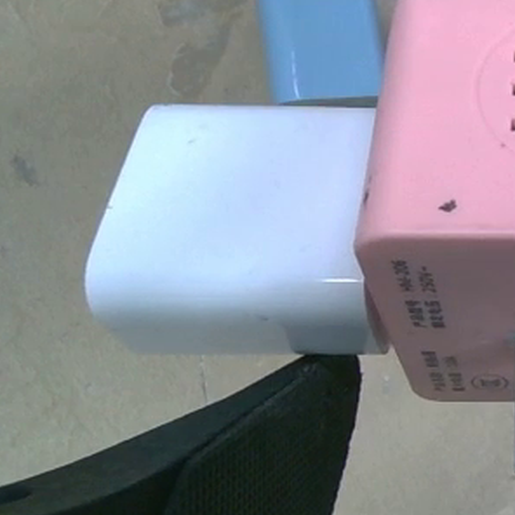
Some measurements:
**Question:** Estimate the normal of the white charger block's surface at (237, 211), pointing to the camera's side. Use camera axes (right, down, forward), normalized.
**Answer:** (-0.32, -0.45, -0.83)

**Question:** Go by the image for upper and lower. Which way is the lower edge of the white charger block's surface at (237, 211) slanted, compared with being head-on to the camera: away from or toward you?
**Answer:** toward me

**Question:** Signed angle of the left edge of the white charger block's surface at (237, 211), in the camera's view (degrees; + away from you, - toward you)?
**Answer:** 23

